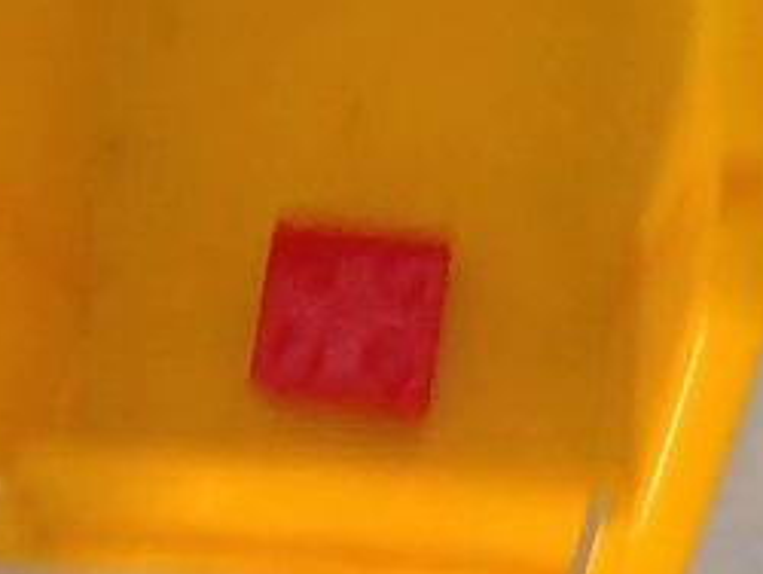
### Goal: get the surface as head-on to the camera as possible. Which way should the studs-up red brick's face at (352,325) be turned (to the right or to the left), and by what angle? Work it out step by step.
Normal (right, down, forward): x=-0.06, y=-0.22, z=-0.97
Result: Turn it right by 5 deg.

